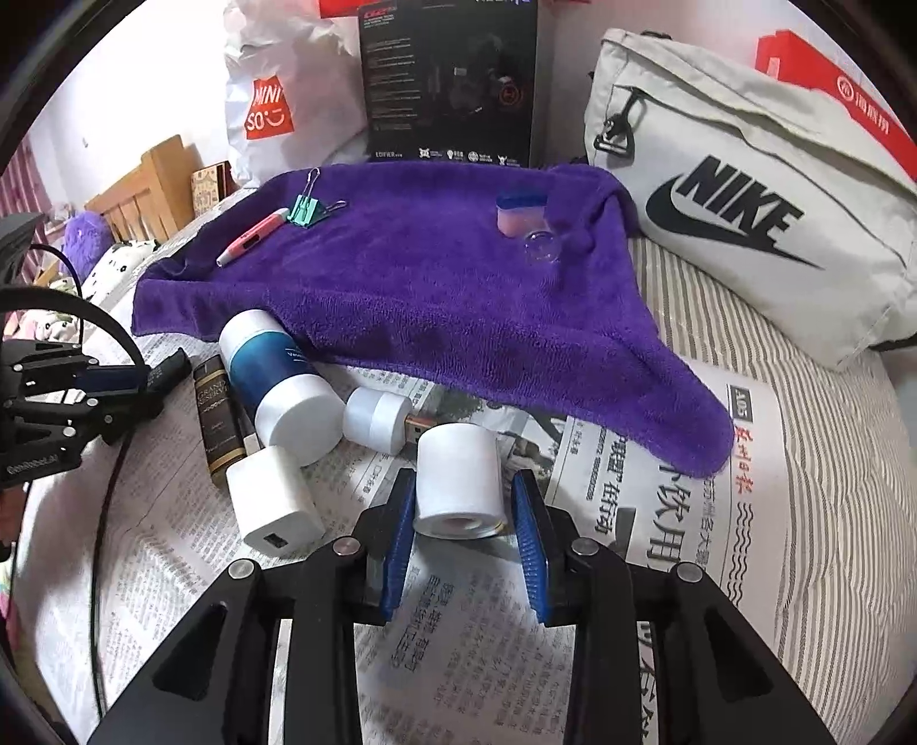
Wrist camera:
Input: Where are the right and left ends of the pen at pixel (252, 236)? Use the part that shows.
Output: (289, 210) and (217, 265)
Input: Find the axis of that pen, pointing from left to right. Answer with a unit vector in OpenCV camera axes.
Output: x=0.41, y=-0.71, z=0.57
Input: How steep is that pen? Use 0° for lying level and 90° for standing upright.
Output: 2 degrees.
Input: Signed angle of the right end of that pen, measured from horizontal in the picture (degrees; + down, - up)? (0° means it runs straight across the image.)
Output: -37
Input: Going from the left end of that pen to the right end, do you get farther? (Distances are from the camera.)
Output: Yep.
